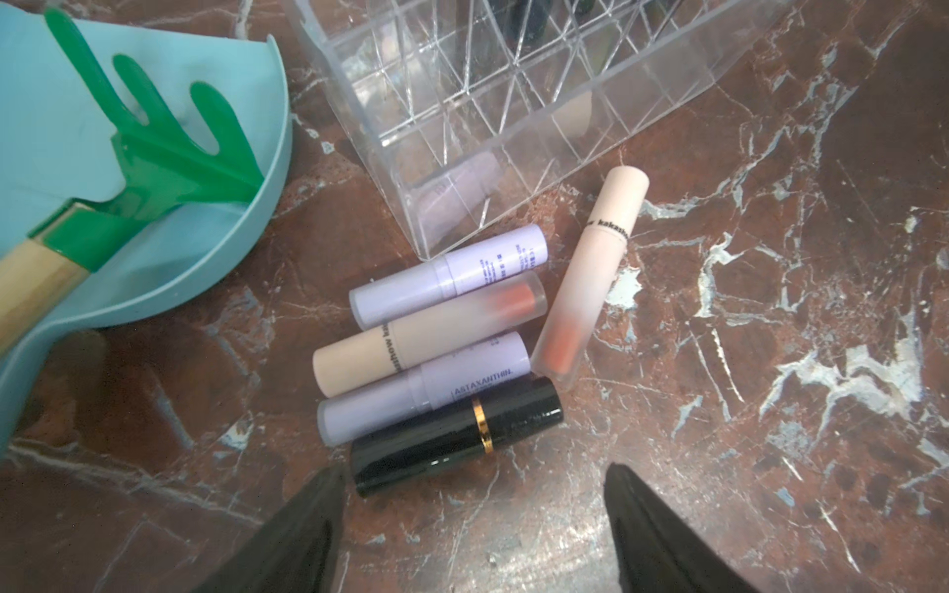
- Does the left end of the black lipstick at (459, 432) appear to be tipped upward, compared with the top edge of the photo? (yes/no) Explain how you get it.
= Ends: left (351, 473); right (557, 394)
Result: no
